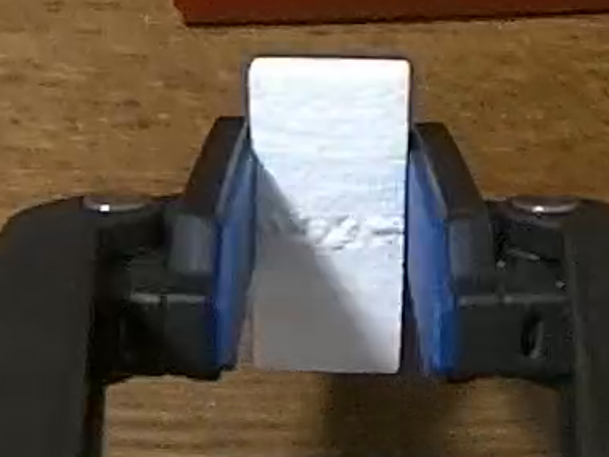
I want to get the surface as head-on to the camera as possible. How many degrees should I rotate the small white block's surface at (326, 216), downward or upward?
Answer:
Turn it upward by 3°
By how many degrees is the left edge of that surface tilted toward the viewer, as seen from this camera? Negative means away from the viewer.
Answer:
-4
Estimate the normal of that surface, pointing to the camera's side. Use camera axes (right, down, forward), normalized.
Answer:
[-0.09, 0.07, -0.99]
